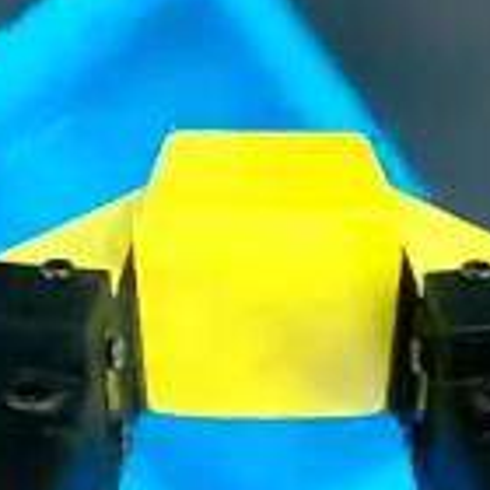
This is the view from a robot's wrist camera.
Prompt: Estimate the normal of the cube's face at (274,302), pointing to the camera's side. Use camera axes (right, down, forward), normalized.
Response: (-0.03, 0.42, -0.91)

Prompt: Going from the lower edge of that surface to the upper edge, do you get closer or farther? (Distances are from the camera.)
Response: Closer

